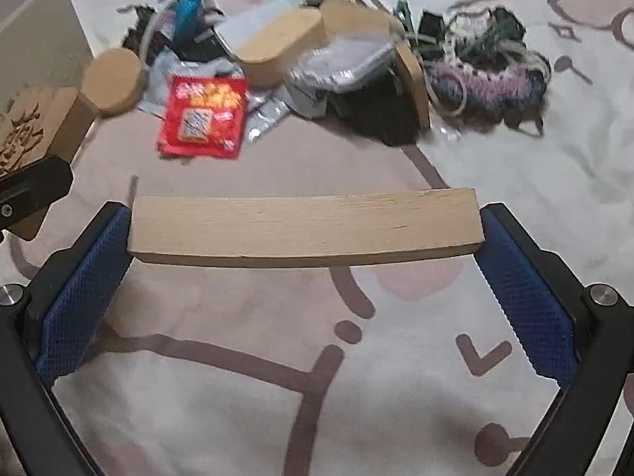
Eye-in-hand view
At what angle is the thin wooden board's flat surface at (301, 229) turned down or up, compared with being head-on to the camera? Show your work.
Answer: Normal (right, down, forward): (0.01, -0.29, -0.96)
Result: up by 18°
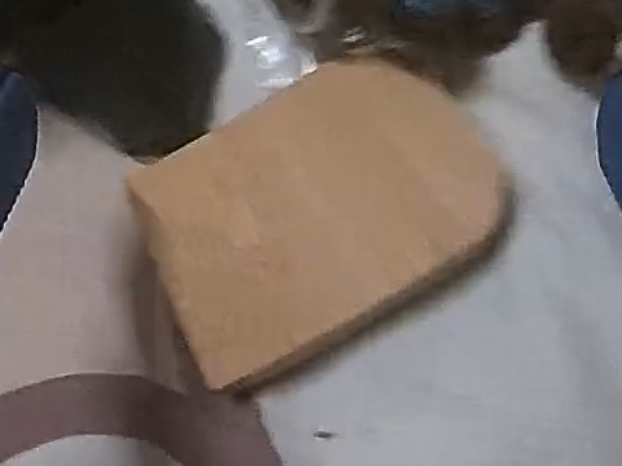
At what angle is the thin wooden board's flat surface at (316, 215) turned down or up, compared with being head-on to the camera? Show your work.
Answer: Normal (right, down, forward): (-0.34, -0.26, -0.90)
Result: up by 17°
